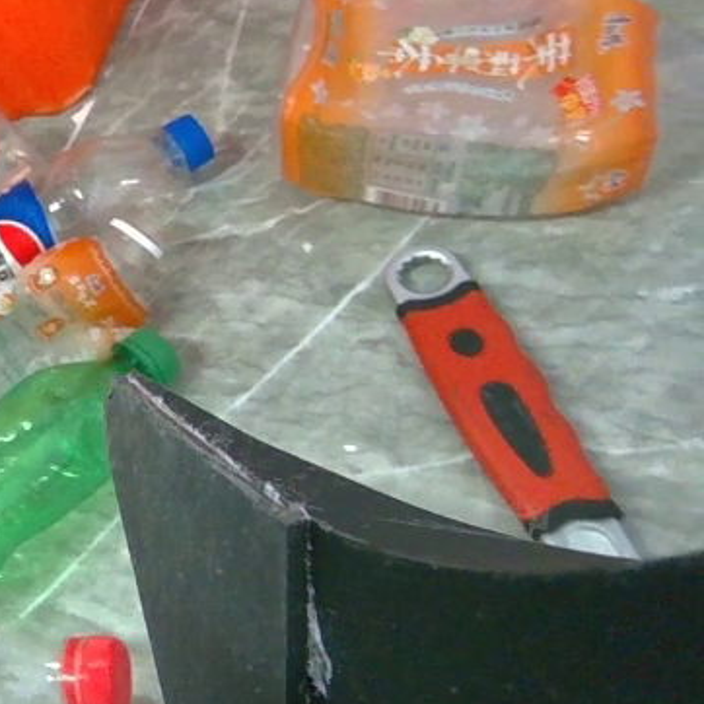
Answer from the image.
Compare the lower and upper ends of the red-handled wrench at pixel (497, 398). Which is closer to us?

the lower end

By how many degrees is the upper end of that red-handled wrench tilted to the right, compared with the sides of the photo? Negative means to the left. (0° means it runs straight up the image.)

-31

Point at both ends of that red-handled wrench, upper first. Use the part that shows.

(410, 250) and (598, 567)

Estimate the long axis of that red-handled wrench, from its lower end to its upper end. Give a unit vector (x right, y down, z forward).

x=-0.33, y=-0.80, z=0.49

